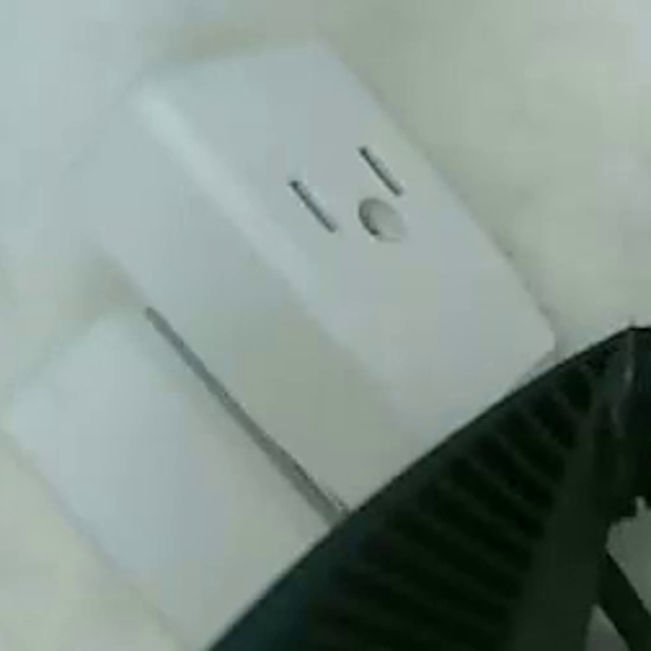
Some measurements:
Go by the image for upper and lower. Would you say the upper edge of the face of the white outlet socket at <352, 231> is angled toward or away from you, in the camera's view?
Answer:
Away
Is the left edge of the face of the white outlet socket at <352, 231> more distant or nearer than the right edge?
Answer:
Nearer
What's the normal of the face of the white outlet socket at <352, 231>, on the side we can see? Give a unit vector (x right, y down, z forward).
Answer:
(0.49, -0.50, -0.71)
